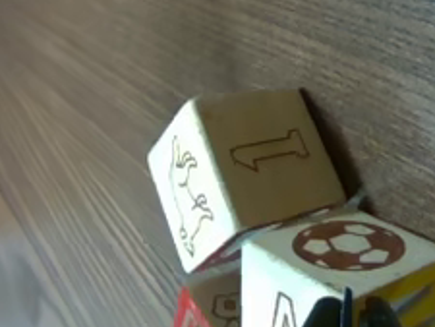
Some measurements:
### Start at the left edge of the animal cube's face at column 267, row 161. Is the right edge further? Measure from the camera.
yes

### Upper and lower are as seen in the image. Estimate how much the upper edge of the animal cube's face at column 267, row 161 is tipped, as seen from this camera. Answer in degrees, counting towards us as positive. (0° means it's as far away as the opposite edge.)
-26

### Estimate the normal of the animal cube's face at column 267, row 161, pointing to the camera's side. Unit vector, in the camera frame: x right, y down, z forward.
(0.29, -0.40, -0.87)

